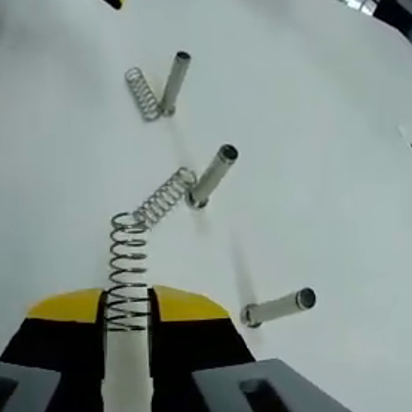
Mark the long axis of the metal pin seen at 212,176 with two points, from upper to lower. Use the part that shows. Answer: 233,146 and 190,206
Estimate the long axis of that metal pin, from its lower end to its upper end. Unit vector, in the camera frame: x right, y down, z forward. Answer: x=0.37, y=-0.44, z=-0.82
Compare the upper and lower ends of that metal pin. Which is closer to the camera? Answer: Upper
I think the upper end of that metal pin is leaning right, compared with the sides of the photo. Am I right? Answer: Yes
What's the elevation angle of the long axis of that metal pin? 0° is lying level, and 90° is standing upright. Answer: 90°
